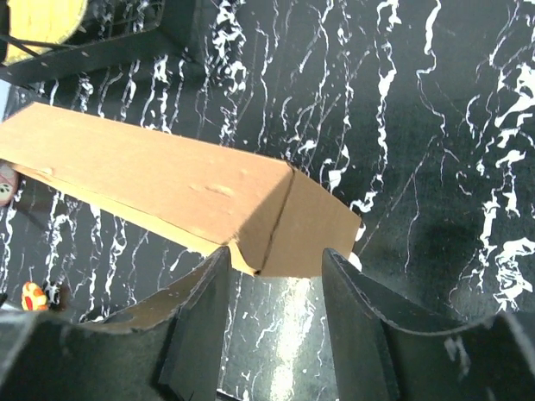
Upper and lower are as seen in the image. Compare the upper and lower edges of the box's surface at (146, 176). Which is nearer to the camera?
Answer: The lower edge.
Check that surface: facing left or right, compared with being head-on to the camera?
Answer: Left.
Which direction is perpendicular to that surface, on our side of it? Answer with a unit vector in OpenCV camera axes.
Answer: [-0.19, -0.68, -0.71]
